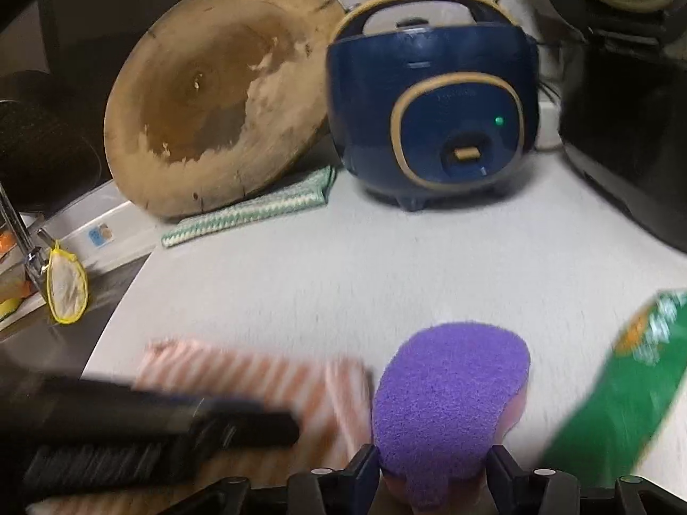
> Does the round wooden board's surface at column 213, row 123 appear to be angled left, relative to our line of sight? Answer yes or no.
Yes
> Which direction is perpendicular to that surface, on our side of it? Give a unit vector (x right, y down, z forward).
(-0.20, 0.29, -0.94)
